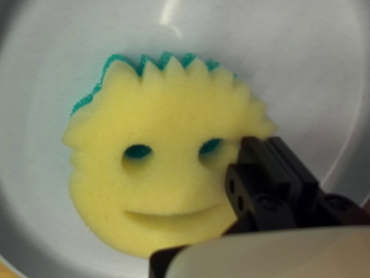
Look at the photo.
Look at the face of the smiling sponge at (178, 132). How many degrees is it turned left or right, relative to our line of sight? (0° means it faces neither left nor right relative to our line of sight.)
right by 16 degrees

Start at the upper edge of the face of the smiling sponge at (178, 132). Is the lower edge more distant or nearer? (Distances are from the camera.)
more distant

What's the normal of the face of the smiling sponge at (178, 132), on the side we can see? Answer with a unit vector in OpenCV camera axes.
(0.27, 0.35, -0.90)

